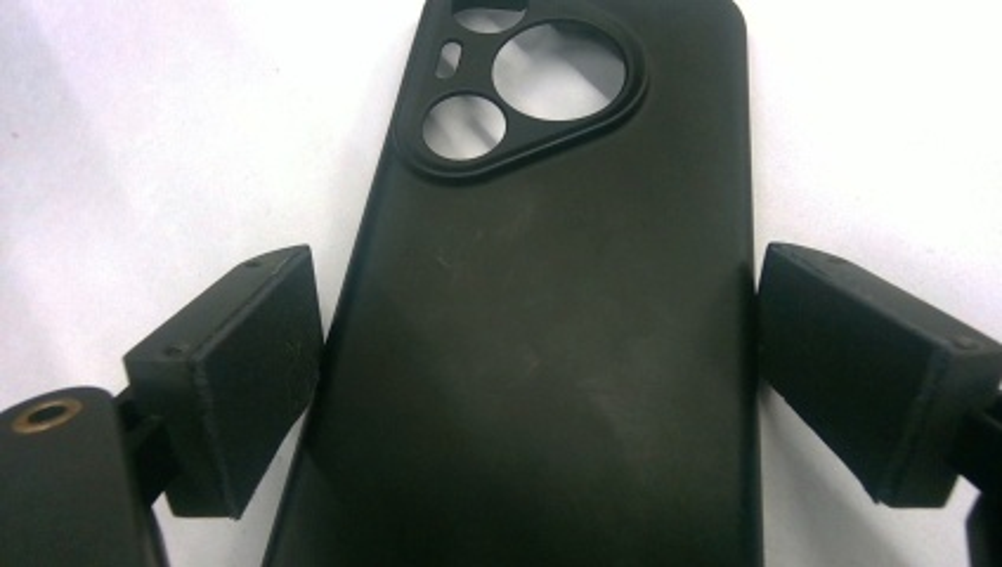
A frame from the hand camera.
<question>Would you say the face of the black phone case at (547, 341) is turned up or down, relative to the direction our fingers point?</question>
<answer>Up.</answer>
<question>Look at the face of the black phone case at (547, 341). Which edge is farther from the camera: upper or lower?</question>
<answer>Upper.</answer>
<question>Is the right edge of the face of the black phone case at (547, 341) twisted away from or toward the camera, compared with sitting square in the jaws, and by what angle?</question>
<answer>4° toward.</answer>
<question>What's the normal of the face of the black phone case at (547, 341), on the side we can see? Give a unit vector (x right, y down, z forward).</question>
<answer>(-0.07, -0.39, -0.92)</answer>
